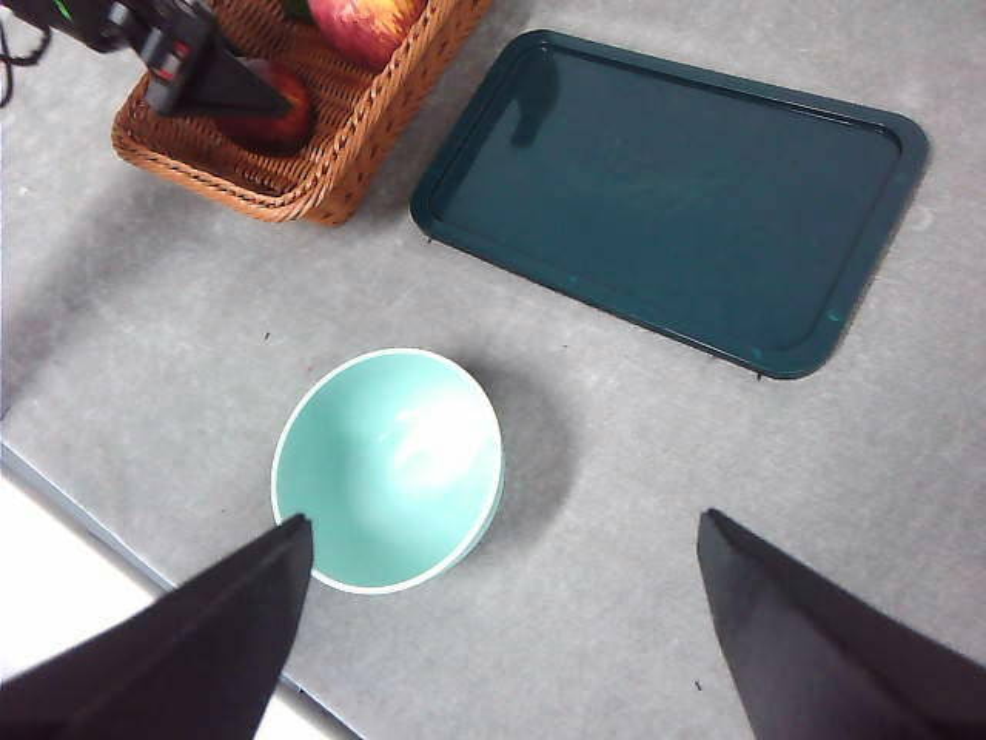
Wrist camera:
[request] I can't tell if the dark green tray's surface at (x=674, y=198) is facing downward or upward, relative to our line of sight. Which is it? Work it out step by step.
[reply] Normal (right, down, forward): x=-0.29, y=-0.34, z=-0.89
Result: Up.
